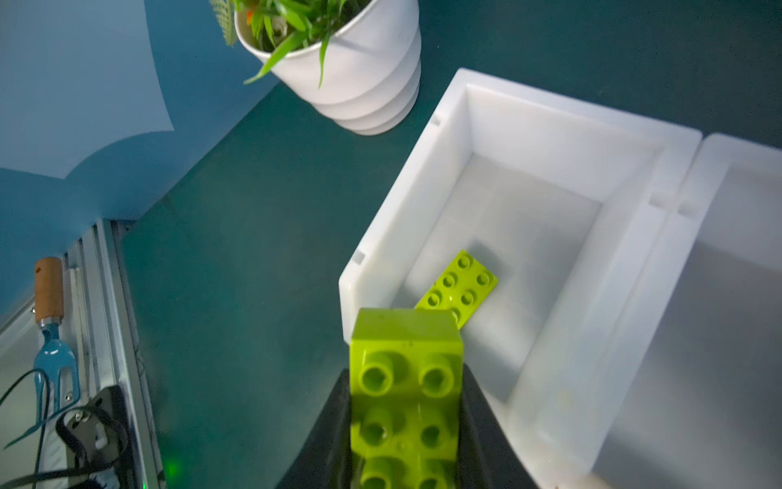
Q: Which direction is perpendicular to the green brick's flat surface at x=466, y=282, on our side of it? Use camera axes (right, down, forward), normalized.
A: (-0.20, -0.16, -0.97)
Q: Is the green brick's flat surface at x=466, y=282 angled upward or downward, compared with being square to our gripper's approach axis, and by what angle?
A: 39° up.
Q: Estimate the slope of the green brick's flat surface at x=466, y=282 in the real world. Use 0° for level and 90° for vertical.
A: 9°.
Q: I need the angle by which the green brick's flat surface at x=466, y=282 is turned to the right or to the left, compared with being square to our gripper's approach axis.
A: 15° left.
